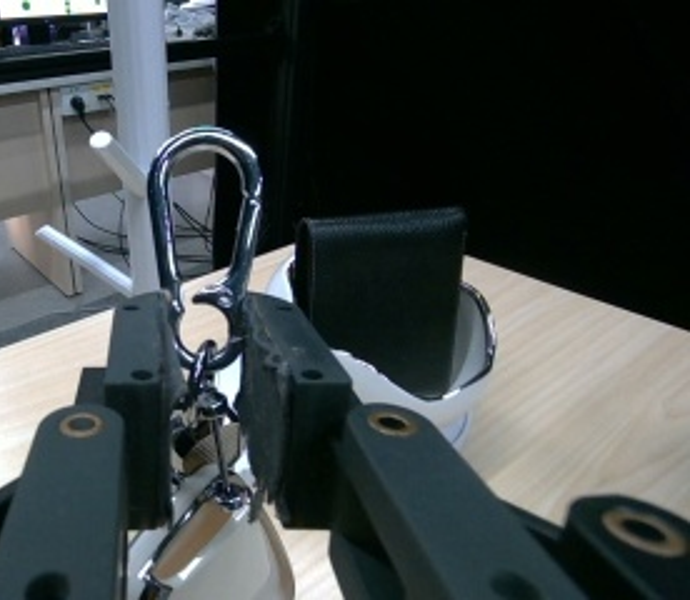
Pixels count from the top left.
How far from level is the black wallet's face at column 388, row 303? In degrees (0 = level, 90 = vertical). 75 degrees
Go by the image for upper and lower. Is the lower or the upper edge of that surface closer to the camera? the upper edge
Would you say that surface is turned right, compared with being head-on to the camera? yes
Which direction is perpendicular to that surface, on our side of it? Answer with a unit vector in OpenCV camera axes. x=0.43, y=0.25, z=-0.87
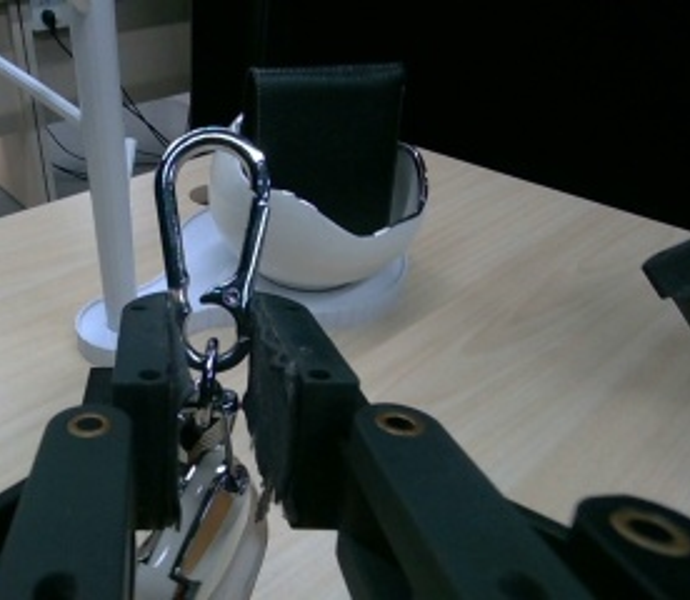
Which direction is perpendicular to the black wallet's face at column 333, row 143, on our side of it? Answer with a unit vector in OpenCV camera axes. x=0.45, y=0.34, z=-0.83
